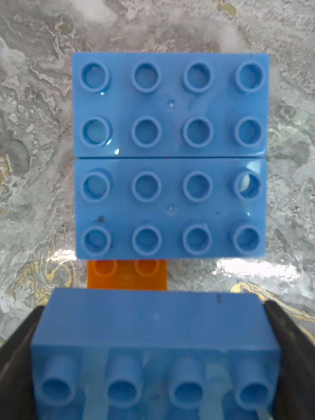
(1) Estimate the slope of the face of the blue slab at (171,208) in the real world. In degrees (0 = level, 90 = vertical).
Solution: 1°
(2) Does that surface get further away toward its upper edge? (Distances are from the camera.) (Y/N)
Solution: N
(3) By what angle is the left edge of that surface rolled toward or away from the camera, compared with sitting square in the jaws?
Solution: toward the camera by 3°
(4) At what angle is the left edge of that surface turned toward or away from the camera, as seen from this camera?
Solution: toward the camera by 6°
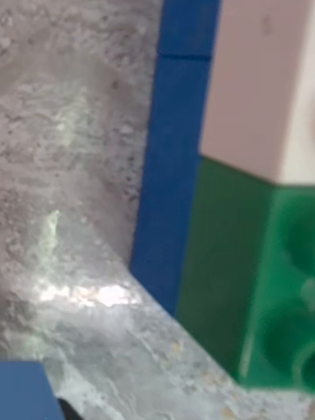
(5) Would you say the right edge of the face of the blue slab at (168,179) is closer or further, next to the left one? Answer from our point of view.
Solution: closer
